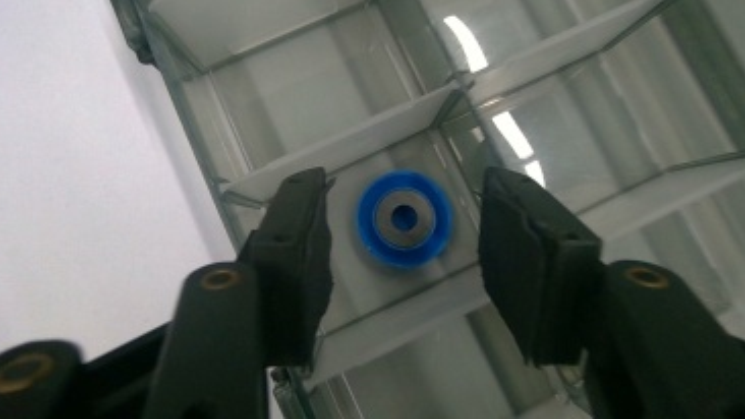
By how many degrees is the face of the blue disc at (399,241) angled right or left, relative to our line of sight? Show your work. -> Normal (right, down, forward): [0.07, 0.03, -1.00]
Result: 8° right
